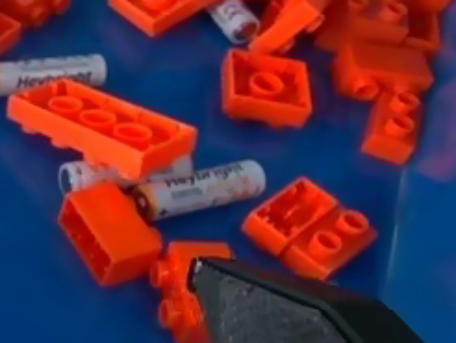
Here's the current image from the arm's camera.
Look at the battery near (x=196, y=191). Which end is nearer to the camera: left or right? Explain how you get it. Ends: left (x=132, y=204); right (x=264, y=176)
Axis, right to left (right, down, forward): [-0.77, 0.17, -0.61]
Result: left
